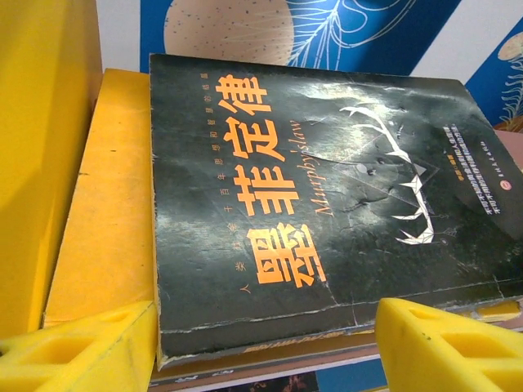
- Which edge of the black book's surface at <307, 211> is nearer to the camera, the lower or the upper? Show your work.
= Normal (right, down, forward): [0.25, -0.58, -0.77]
Result: Lower.
